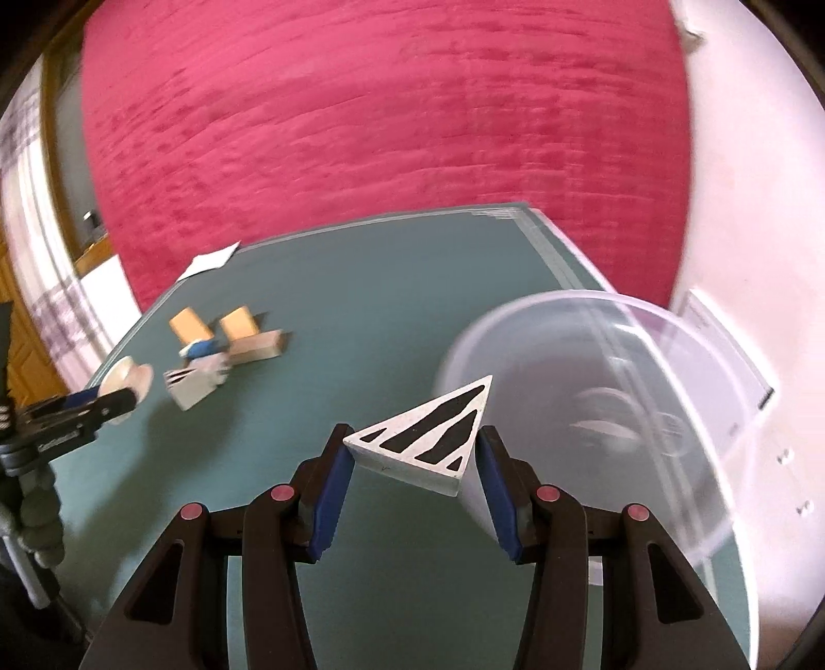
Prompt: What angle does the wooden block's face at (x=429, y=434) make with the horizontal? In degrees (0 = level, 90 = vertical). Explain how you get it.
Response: Normal (right, down, forward): (-0.04, -0.75, -0.65)
Up: (-0.15, -0.78, -0.61)
Result: 7°

